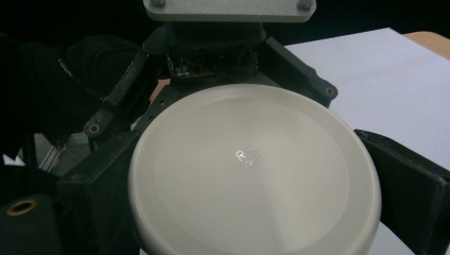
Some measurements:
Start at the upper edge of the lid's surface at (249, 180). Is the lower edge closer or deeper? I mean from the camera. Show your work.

Normal (right, down, forward): x=0.03, y=-0.64, z=-0.77
Result: Closer.

